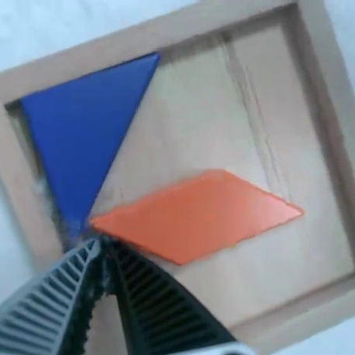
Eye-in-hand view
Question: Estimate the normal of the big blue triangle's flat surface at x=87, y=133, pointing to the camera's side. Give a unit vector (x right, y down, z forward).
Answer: [0.24, 0.03, -0.97]

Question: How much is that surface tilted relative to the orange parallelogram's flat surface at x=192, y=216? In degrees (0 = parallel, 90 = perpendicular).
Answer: 2°

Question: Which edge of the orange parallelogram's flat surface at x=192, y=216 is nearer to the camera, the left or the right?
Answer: Left

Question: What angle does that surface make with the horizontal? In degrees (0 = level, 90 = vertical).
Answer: 2°

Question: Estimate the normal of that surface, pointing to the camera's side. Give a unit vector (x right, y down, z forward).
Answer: [0.23, 0.00, -0.97]

